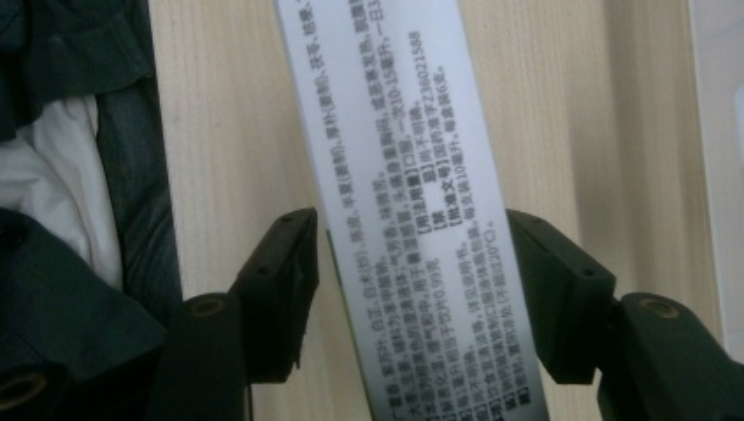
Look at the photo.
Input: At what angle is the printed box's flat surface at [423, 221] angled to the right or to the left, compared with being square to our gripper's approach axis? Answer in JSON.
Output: {"direction": "right", "degrees": 3}
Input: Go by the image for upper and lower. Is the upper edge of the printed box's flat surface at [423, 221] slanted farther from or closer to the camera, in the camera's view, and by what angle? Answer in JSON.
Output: {"direction": "closer", "degrees": 4}
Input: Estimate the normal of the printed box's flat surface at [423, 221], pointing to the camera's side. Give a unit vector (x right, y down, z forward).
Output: [0.06, 0.04, -1.00]
